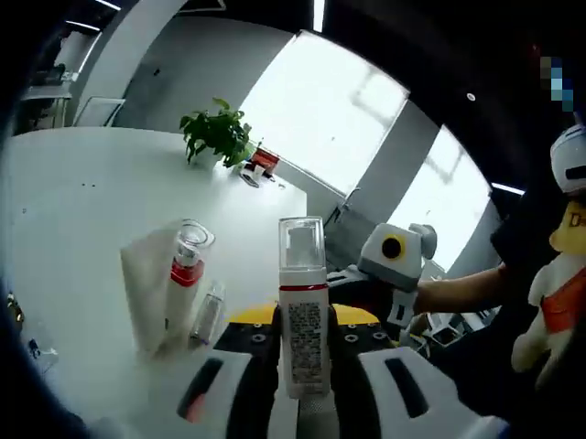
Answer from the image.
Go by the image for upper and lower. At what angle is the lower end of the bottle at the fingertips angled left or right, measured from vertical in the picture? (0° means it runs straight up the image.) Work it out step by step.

Ends: lower (305, 398); upper (302, 217)
Result: Right by 1 degree.

